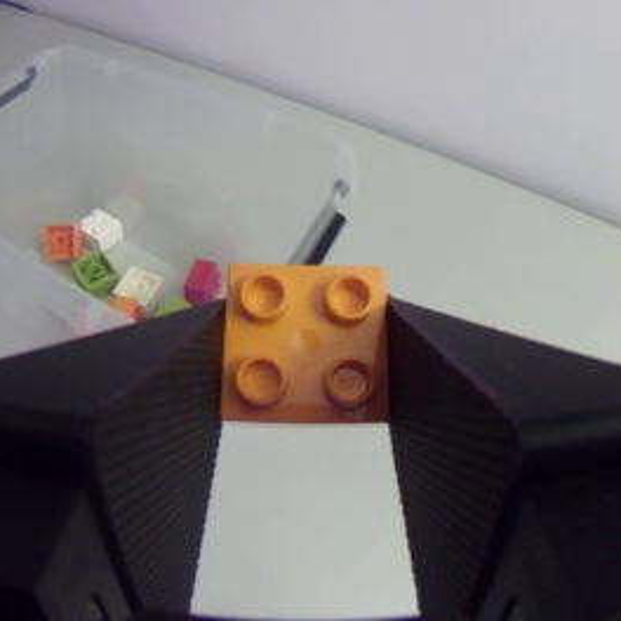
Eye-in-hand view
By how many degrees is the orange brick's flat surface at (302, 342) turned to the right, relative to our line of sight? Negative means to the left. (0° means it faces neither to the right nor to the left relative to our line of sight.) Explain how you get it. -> Normal (right, down, forward): (0.01, -0.05, -1.00)
Result: 0
